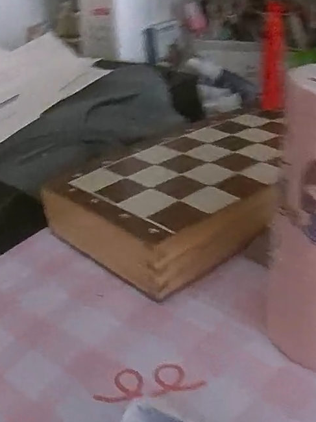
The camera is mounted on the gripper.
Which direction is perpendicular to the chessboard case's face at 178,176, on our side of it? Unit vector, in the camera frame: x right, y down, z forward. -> [-0.08, -0.86, -0.50]
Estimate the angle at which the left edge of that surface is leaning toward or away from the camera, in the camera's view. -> 6° away from the camera
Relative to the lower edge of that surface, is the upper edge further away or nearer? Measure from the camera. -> Further away
